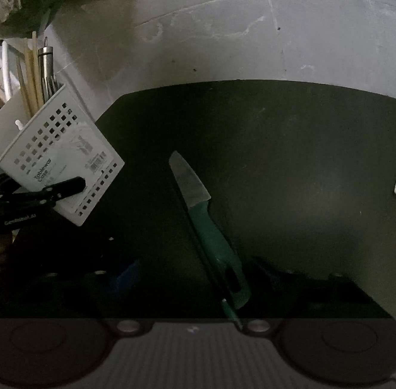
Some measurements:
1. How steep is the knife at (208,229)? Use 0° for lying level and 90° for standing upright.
0 deg.
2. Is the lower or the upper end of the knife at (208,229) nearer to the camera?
Lower.
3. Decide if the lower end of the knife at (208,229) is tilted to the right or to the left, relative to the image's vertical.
Right.
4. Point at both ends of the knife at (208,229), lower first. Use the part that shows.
(242,307) and (173,151)
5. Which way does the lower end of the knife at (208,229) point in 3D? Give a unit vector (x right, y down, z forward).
x=0.32, y=0.70, z=-0.64
